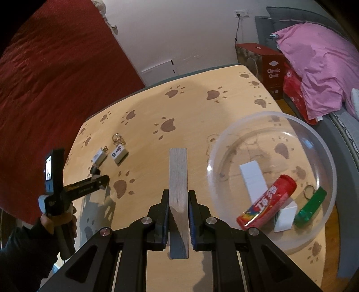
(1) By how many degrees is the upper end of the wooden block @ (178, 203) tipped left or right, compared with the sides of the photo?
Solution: Left by 2°
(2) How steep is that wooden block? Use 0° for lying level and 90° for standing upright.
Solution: 13°
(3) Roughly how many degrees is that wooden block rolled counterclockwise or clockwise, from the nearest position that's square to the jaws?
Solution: Counterclockwise by 2°
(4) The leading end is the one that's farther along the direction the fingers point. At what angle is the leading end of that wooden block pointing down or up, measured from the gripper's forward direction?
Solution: Up by 58°
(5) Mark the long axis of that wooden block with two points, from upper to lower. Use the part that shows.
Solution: (177, 148) and (180, 258)
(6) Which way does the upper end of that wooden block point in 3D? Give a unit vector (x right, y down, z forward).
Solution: x=-0.03, y=-0.92, z=0.38
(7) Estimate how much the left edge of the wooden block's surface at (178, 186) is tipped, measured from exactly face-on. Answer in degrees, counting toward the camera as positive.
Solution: 0
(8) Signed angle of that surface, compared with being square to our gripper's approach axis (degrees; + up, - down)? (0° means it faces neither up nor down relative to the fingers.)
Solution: 33
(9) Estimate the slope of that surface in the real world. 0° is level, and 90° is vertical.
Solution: 23°
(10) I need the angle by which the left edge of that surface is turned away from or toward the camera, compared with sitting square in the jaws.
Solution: 0°
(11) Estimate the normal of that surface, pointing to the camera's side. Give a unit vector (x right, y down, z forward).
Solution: x=0.00, y=-0.40, z=-0.92
